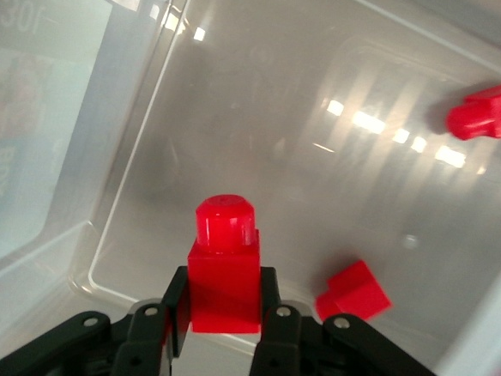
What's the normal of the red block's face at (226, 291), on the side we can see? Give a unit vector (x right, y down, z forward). (-0.04, 0.10, -0.99)
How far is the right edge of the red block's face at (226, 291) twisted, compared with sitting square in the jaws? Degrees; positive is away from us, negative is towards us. -3
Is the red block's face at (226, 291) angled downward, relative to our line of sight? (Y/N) Y
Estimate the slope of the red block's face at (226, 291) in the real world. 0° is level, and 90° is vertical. 12°
